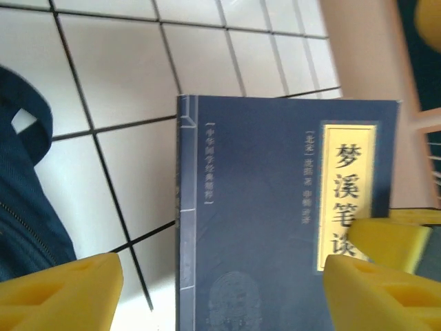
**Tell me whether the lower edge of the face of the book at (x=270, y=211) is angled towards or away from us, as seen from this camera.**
away

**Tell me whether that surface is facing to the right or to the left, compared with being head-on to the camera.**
right

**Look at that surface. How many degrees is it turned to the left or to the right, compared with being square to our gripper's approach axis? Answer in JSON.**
{"direction": "right", "degrees": 6}

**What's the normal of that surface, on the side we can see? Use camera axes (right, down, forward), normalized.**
x=0.10, y=0.14, z=-0.98

